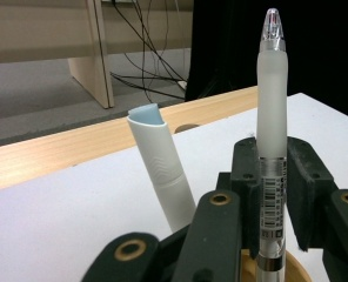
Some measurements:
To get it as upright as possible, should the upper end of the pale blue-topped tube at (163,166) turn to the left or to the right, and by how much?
turn it 17° to the right
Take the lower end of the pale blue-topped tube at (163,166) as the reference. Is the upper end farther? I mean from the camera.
no
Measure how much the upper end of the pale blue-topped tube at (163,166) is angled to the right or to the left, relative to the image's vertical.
20° to the left
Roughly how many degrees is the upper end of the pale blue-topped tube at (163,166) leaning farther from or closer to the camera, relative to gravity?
19° farther from the camera
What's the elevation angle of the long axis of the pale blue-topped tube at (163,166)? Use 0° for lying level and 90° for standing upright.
65°
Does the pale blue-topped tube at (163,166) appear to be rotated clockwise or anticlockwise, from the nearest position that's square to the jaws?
anticlockwise
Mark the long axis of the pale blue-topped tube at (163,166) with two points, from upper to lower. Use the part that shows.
(142,106) and (185,226)
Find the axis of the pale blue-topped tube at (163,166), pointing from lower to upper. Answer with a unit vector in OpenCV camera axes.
(-0.29, -0.92, -0.28)
